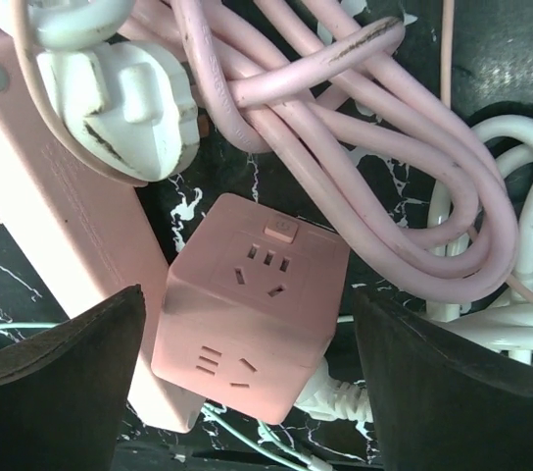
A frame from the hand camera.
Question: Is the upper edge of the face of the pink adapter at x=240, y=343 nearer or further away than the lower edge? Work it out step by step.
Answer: Normal (right, down, forward): [-0.23, 0.51, -0.83]
Result: Nearer

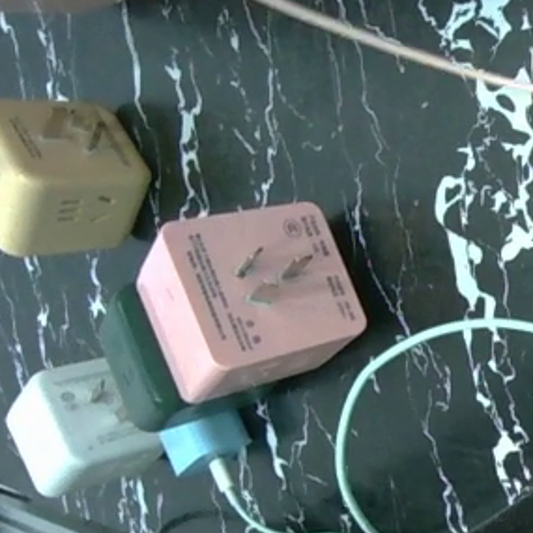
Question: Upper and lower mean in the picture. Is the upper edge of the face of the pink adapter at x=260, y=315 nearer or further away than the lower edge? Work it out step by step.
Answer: Normal (right, down, forward): [0.24, -0.33, -0.91]
Result: Further away

